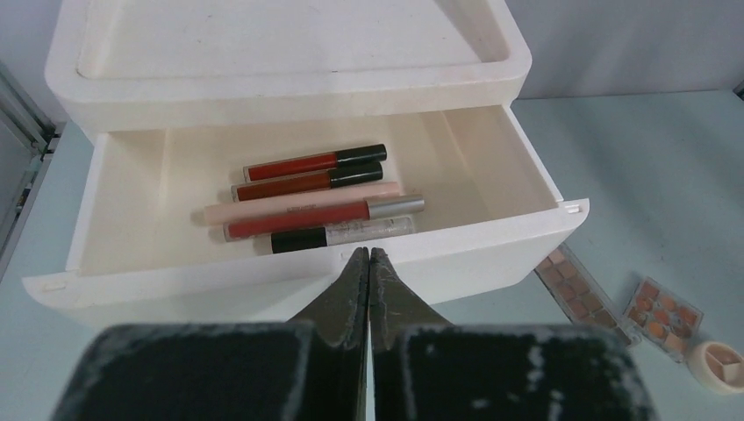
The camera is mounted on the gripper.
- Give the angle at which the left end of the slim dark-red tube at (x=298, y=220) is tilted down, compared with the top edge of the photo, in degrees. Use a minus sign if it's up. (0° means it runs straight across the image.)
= 9
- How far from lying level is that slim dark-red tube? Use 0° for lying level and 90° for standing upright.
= 1°
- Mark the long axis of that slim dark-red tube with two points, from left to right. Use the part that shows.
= (x=224, y=232) and (x=368, y=209)
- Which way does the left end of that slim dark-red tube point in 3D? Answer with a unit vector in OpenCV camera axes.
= (-0.97, 0.16, -0.19)
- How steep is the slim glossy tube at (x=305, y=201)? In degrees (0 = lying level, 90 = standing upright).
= 0°
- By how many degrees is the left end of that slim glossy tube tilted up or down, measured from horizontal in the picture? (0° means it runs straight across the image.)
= 9° down
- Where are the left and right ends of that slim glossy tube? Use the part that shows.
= (x=204, y=216) and (x=399, y=187)
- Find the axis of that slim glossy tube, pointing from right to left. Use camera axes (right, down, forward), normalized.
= (-0.97, 0.16, -0.20)
